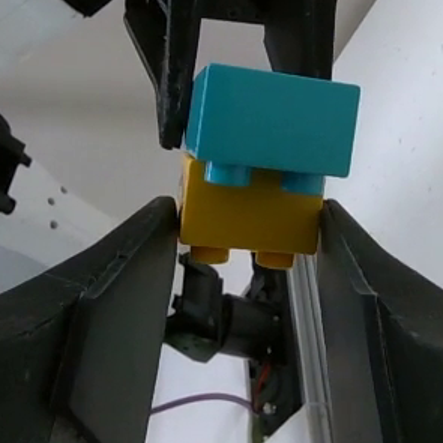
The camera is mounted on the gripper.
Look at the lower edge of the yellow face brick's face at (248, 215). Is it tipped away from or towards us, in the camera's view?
Away from us

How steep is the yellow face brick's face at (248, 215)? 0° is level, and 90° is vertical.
77 degrees

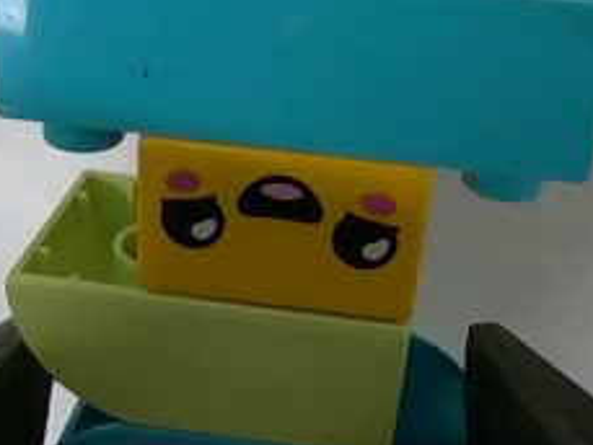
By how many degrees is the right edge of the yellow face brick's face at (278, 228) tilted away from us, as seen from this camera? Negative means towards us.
-8

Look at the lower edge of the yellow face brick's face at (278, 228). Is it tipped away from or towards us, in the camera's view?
Away from us

